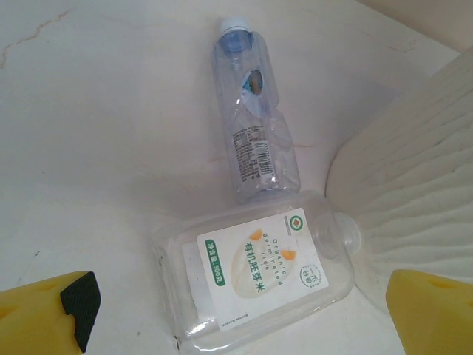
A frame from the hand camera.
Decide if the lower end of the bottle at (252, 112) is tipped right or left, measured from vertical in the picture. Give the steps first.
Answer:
Ends: lower (267, 198); upper (234, 17)
Result: Right
